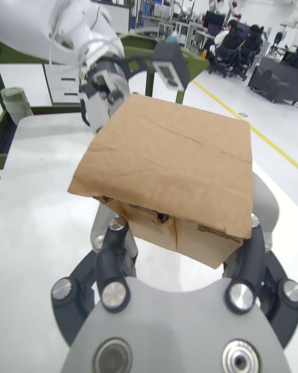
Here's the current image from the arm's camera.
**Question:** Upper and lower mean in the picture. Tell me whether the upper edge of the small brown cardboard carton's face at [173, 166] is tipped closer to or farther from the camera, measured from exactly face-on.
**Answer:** farther

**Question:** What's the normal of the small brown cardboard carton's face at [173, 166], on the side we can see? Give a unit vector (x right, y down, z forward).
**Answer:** x=-0.08, y=-0.51, z=-0.85

